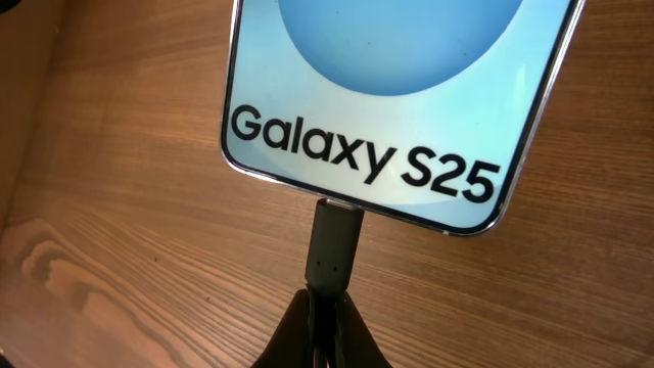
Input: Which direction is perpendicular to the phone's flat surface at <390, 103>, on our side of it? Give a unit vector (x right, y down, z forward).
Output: x=-0.25, y=0.15, z=-0.96
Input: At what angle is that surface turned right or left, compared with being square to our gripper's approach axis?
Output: Left by 15 deg.
